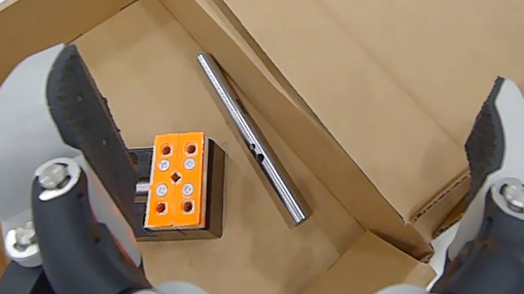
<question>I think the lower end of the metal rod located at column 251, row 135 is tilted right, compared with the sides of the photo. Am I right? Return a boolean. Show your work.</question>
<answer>Ends: lower column 304, row 220; upper column 200, row 53
Result: true</answer>
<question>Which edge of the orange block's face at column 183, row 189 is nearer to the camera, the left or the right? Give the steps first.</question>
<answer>Normal (right, down, forward): x=-0.11, y=-0.29, z=-0.95
Result: right</answer>
